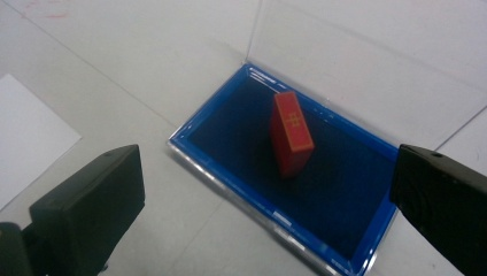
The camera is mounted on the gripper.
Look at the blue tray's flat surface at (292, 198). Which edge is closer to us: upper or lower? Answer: Lower.
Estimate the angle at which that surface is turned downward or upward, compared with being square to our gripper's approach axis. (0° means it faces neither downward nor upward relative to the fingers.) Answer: 45 degrees up.
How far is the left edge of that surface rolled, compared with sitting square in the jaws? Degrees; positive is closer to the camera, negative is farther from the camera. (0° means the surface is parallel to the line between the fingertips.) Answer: -1
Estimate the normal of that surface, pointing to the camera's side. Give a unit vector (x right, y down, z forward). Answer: (-0.01, -0.45, -0.89)
